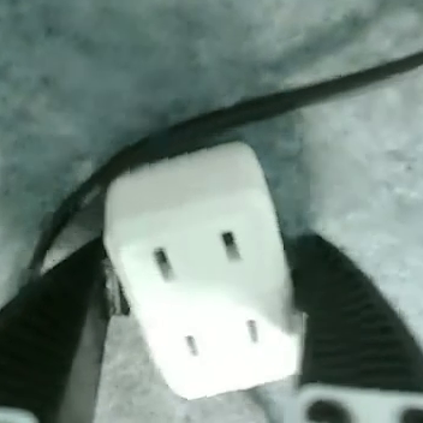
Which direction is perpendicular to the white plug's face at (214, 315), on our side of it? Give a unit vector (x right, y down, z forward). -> [0.07, 0.54, -0.84]
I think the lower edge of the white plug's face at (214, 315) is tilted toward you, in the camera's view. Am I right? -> no
